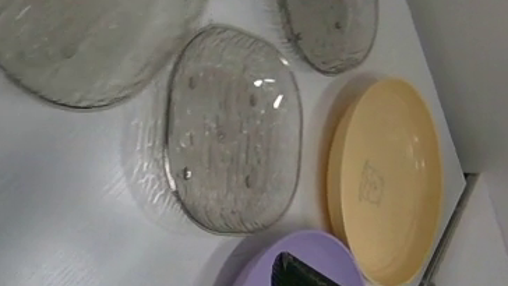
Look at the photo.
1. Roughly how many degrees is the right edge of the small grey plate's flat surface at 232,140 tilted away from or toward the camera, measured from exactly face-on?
Away from the camera by 49°
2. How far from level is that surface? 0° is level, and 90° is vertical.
0°
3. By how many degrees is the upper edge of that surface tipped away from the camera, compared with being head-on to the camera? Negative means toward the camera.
6
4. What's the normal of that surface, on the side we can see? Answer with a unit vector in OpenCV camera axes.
x=0.78, y=-0.06, z=-0.63
